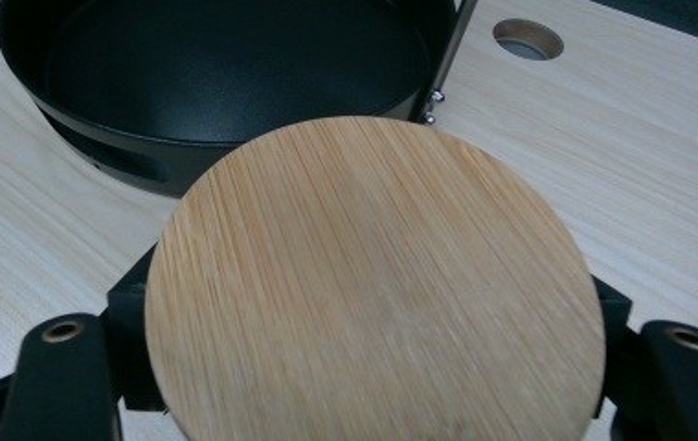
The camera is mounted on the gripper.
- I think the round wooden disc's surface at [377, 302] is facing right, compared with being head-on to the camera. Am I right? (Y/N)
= Y
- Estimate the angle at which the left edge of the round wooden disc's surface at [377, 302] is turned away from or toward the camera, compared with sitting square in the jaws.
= 0°
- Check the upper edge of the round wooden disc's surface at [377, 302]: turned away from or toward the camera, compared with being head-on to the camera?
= Away from the camera
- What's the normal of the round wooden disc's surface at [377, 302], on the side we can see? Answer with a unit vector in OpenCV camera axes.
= (0.09, -0.52, -0.85)
